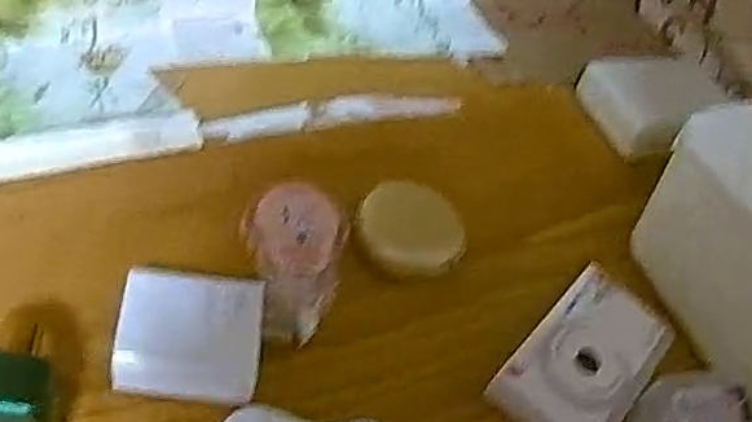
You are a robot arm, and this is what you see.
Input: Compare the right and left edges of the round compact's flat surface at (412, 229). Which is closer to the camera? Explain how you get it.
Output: Normal (right, down, forward): [0.23, -0.61, -0.76]
Result: Left.
